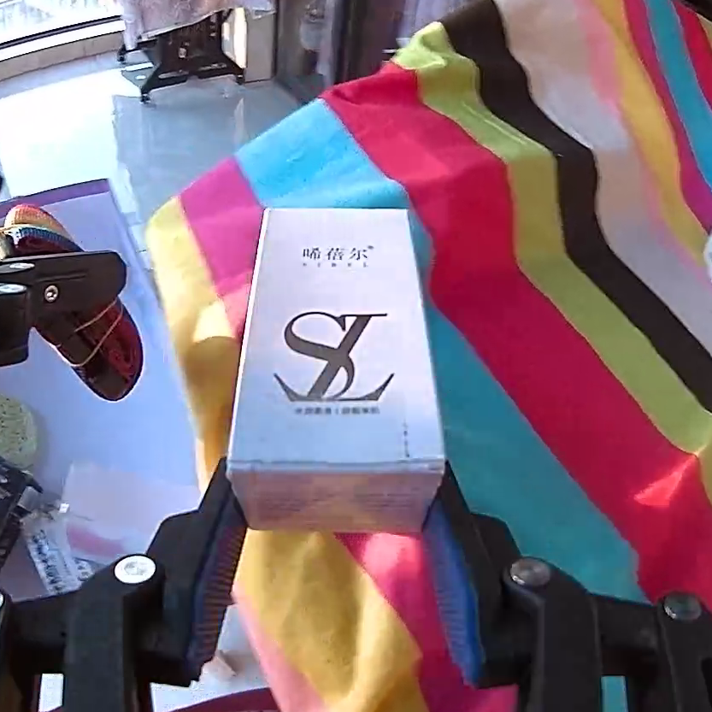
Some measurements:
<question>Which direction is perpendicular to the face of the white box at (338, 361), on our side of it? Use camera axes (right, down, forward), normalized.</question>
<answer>[0.05, -0.59, -0.81]</answer>
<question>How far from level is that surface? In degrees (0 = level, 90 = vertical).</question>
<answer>6°</answer>
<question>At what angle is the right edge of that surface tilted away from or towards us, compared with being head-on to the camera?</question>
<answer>1° away</answer>
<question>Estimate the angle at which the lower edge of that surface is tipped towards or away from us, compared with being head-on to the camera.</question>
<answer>35° towards</answer>
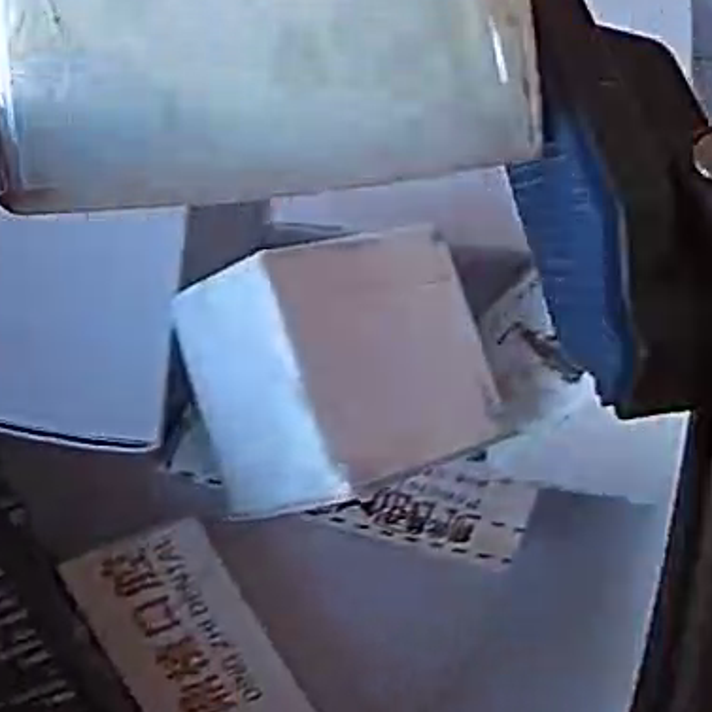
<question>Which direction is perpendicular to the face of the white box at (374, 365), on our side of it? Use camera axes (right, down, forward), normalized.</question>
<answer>[0.53, -0.26, -0.81]</answer>
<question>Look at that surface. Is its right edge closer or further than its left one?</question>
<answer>Further</answer>
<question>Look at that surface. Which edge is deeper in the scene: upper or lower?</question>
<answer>Upper</answer>
